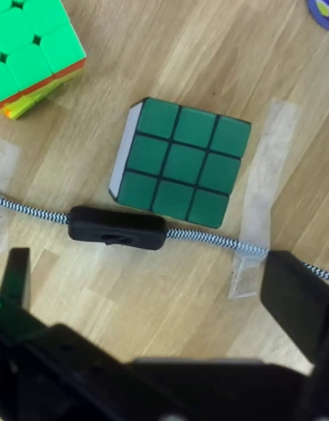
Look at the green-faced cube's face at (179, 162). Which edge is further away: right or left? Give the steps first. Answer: Normal (right, down, forward): (0.23, 0.14, -0.96)
Result: The right edge.
